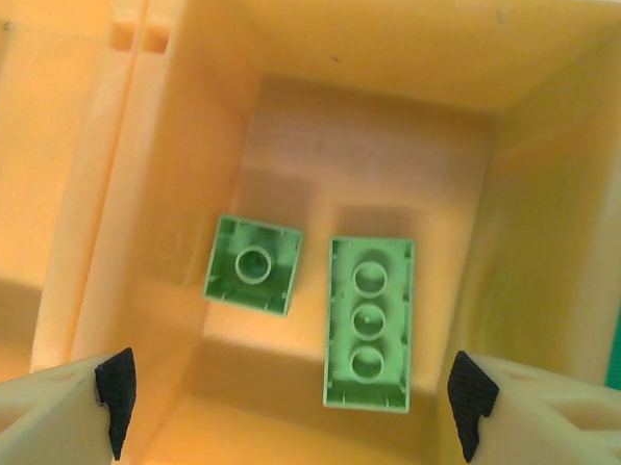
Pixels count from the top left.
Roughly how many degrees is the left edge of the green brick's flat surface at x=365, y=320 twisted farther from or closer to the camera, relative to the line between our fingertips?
11° farther

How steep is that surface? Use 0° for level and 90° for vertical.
4°

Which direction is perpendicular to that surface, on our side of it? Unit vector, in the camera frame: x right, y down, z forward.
x=-0.14, y=0.01, z=-0.99

